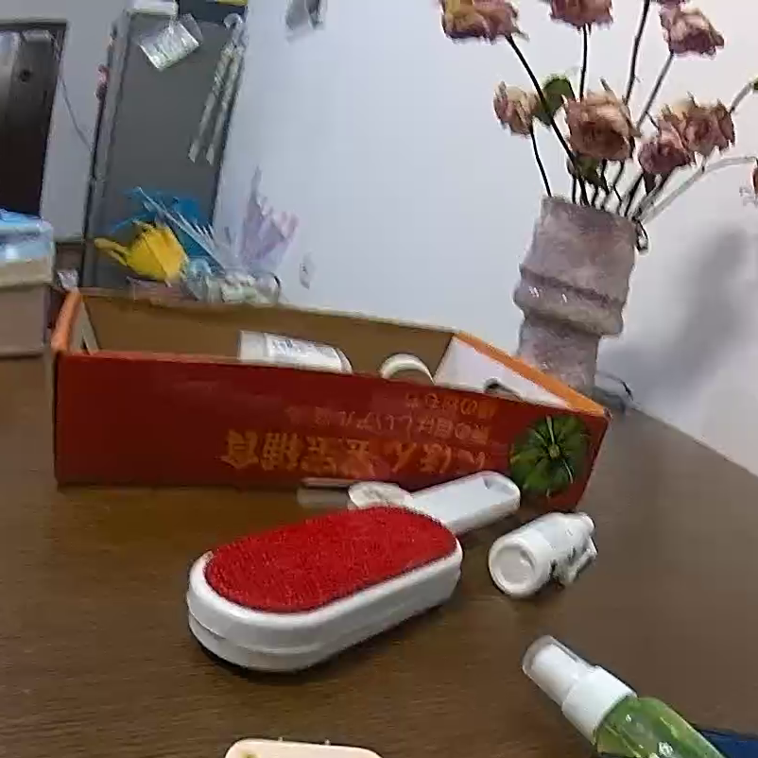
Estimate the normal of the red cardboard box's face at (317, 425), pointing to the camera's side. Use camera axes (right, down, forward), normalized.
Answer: [0.34, 0.31, -0.89]
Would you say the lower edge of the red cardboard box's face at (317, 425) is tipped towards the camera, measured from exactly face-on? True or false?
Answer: False
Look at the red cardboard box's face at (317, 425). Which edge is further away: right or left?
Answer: The right edge
